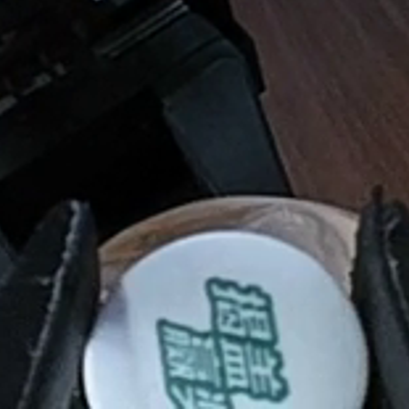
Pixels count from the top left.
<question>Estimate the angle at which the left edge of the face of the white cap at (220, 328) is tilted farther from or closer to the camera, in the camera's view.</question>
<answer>1° closer</answer>
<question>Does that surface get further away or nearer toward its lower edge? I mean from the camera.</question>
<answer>Nearer</answer>
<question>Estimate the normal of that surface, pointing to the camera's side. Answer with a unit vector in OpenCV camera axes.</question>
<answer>[0.00, -0.34, -0.94]</answer>
